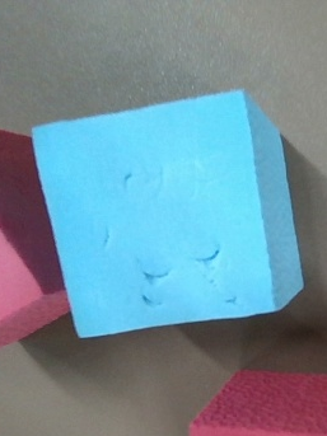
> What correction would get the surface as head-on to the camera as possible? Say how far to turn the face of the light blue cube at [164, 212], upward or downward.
turn it downward by 2°
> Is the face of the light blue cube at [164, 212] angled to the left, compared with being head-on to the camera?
yes
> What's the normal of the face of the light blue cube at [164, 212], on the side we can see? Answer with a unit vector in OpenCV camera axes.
x=-0.38, y=-0.02, z=-0.93
